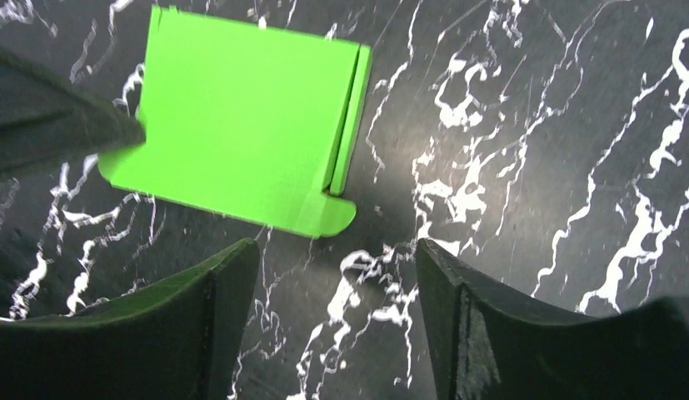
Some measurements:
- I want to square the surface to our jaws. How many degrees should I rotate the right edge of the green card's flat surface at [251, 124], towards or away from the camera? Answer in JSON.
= {"turn": "away", "degrees": 7}
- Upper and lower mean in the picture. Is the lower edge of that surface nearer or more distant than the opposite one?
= nearer
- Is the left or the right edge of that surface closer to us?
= right
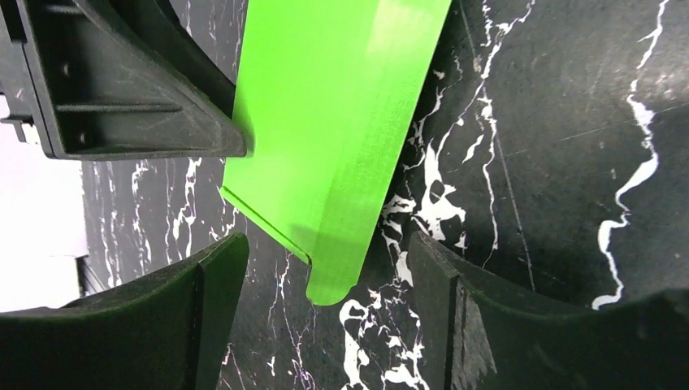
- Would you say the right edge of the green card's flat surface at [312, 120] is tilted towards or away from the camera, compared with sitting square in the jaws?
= towards
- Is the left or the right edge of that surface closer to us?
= right
